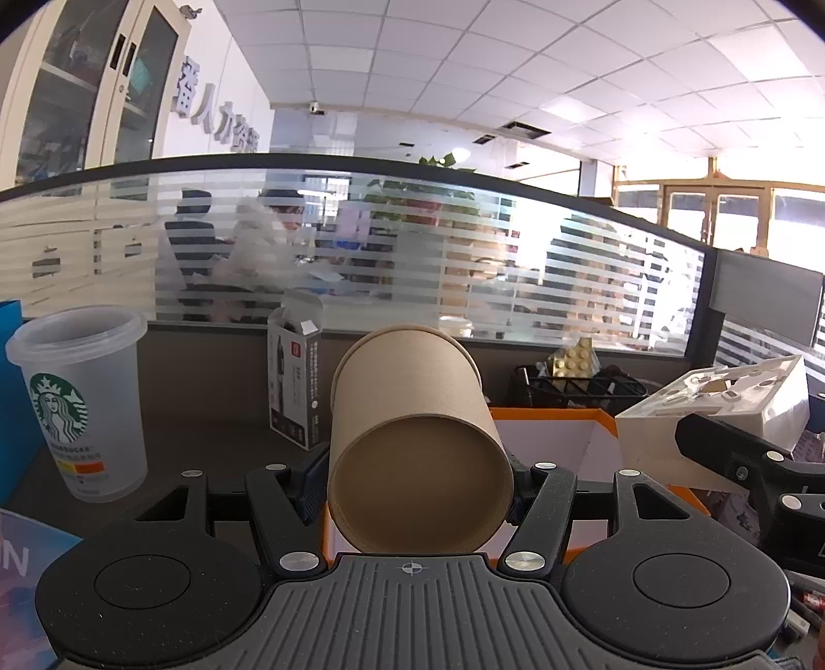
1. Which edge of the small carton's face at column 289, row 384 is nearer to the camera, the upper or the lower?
the upper edge
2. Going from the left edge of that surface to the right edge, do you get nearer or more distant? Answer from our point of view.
nearer
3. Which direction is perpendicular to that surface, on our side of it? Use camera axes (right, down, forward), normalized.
(-0.54, 0.19, -0.82)
